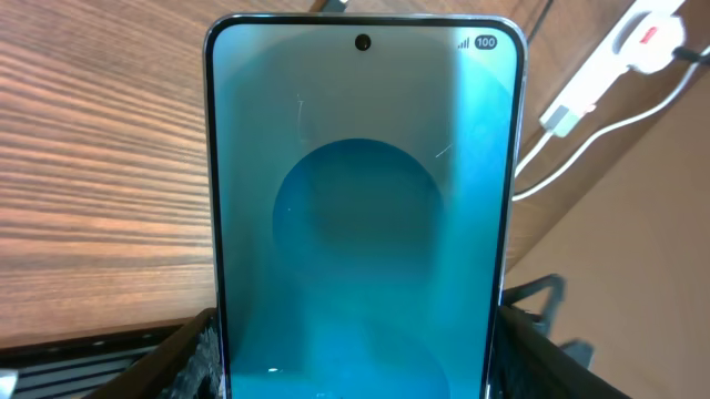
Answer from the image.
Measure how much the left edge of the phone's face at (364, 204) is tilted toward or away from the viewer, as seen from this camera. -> 1 deg away from the viewer
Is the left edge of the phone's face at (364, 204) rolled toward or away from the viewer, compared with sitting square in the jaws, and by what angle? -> 2 deg away from the viewer
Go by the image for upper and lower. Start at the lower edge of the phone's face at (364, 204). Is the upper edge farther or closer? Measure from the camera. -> closer
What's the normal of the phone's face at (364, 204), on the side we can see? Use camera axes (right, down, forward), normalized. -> (-0.04, 0.19, -0.98)
